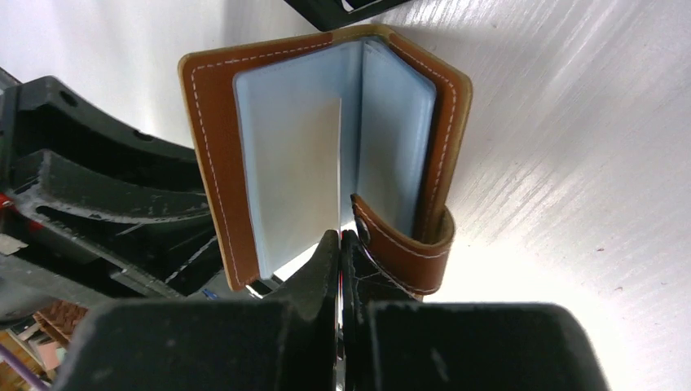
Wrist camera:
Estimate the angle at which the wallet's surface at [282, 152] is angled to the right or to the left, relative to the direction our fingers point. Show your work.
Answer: Normal (right, down, forward): (0.60, 0.47, -0.64)
Fingers: (0.00, -0.77, 0.63)
Result: 38 degrees right
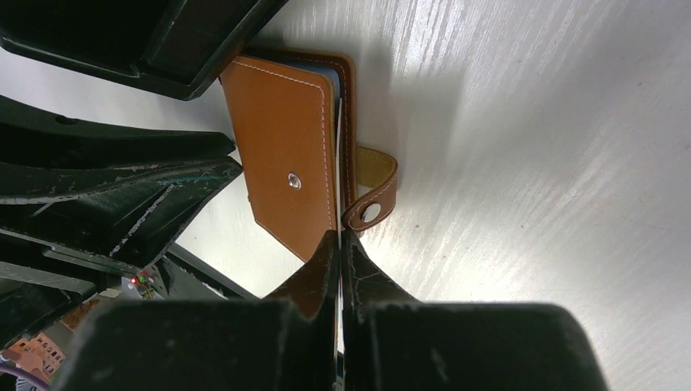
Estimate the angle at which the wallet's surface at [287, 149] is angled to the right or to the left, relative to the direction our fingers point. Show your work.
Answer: Normal (right, down, forward): (-0.68, 0.43, -0.59)
Fingers: (0.00, -0.77, 0.63)
Result: 44 degrees left
